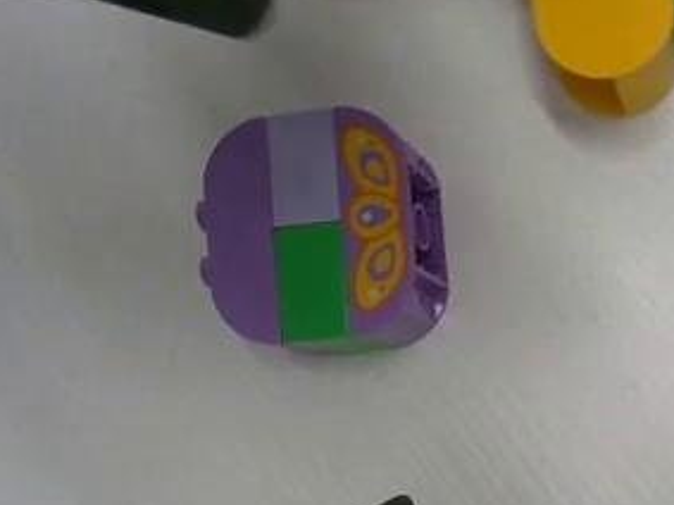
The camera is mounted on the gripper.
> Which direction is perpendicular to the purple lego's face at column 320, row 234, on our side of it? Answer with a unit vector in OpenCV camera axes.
[-0.40, -0.19, -0.90]
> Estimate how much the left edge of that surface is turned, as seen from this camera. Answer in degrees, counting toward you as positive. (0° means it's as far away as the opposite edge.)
-25
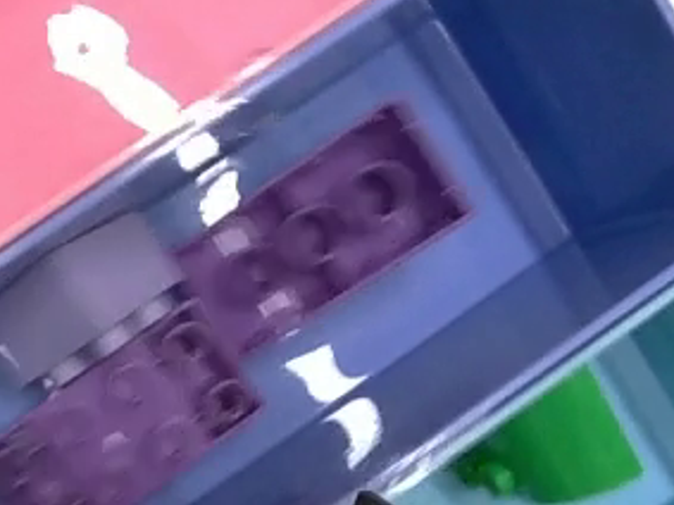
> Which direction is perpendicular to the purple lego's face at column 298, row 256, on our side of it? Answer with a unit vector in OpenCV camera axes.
[0.10, 0.08, -0.99]
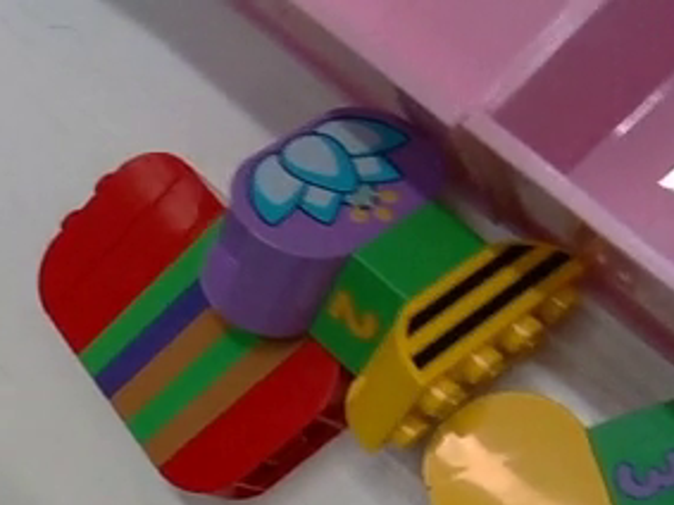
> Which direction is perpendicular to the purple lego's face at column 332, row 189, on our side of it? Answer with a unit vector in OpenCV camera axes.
[0.30, -0.66, -0.69]
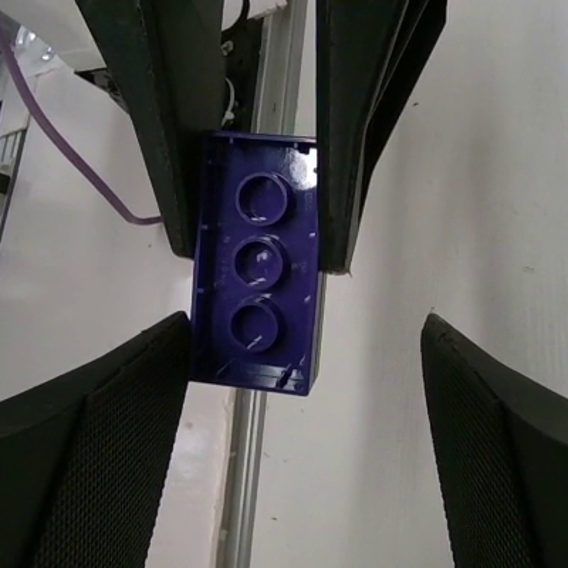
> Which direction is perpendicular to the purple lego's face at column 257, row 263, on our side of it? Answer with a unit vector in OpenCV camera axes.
[-0.24, 0.11, -0.96]
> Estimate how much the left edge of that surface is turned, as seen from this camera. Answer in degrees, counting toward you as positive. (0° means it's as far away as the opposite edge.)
-16
